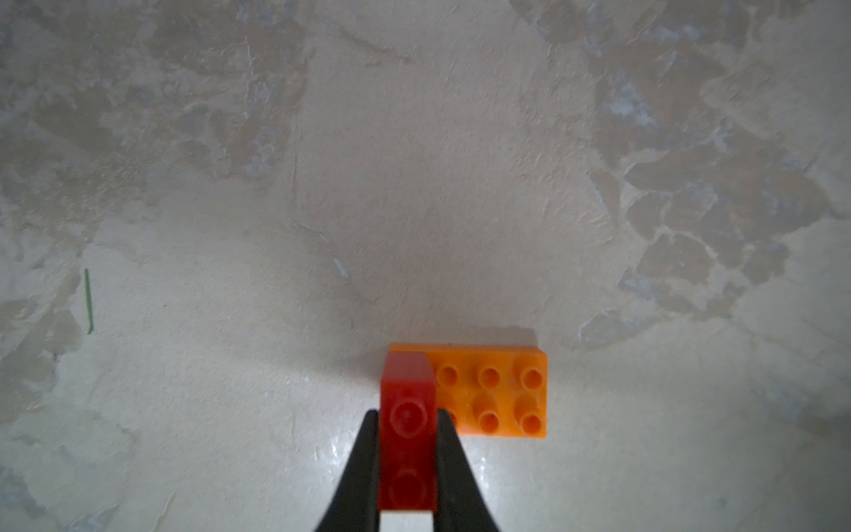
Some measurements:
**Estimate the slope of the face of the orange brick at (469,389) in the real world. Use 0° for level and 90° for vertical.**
9°

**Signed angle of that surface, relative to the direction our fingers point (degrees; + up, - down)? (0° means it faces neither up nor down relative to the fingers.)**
35

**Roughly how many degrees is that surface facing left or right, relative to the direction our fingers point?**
0°

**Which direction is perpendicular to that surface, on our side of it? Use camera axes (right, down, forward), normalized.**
x=0.04, y=-0.12, z=-0.99

